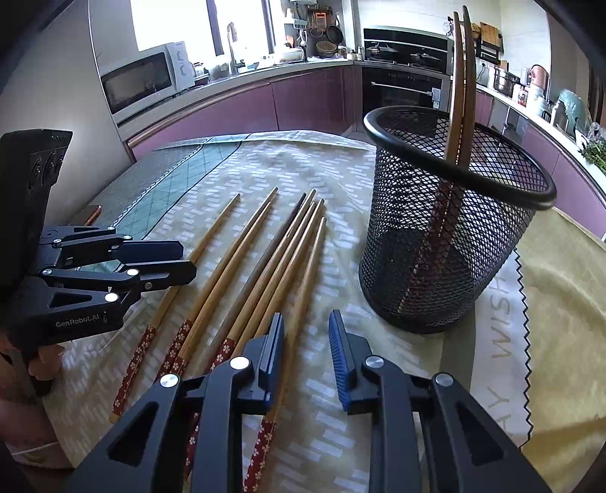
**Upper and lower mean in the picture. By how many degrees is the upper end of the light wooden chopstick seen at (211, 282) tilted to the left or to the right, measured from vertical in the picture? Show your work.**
Ends: upper (276, 187); lower (157, 382)
Result: Right by 31°

